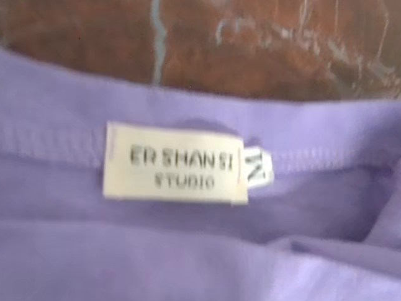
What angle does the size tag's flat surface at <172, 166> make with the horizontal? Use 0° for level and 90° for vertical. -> 3 degrees
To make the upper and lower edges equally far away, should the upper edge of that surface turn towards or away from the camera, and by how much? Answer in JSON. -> {"turn": "none", "degrees": 0}
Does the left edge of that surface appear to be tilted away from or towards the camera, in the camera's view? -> Towards
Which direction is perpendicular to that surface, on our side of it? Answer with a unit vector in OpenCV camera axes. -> [0.45, -0.03, -0.89]
